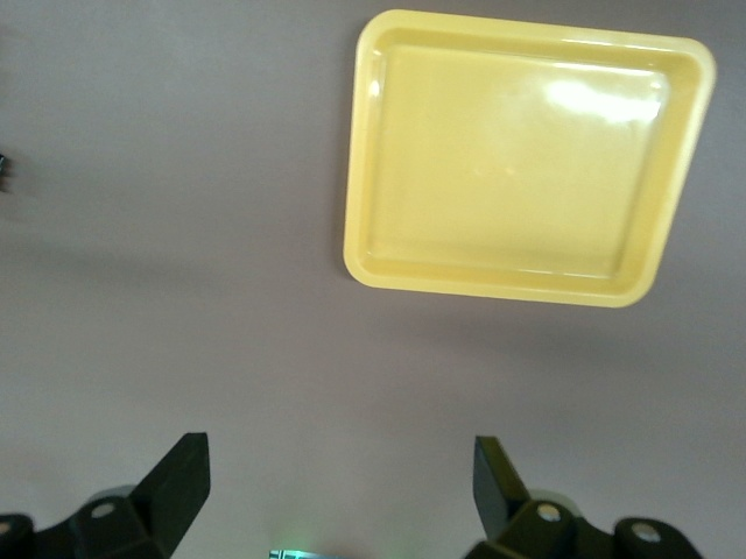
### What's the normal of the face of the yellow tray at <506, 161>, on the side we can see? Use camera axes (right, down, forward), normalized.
(-0.01, 0.32, -0.95)

